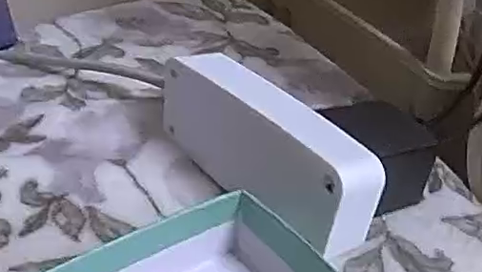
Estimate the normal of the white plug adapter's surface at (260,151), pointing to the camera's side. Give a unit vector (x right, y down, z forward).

(-0.76, 0.17, -0.63)

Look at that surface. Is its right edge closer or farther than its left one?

Closer

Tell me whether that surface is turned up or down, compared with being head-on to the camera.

Down

